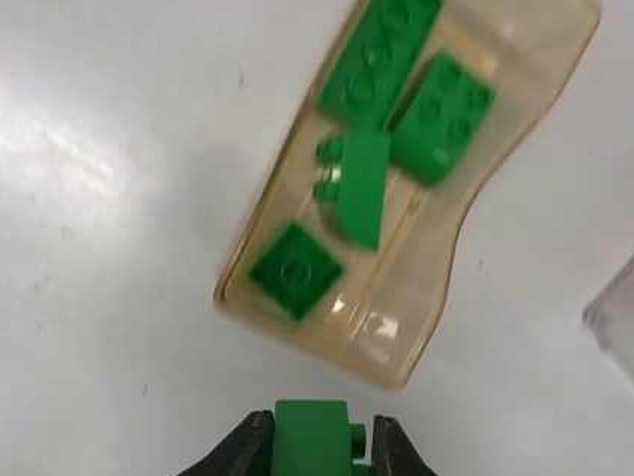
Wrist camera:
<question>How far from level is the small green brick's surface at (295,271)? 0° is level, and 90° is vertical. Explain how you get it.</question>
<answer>Normal (right, down, forward): [0.15, 0.01, -0.99]
Up: [0.22, 0.03, -0.97]
Result: 4 degrees</answer>
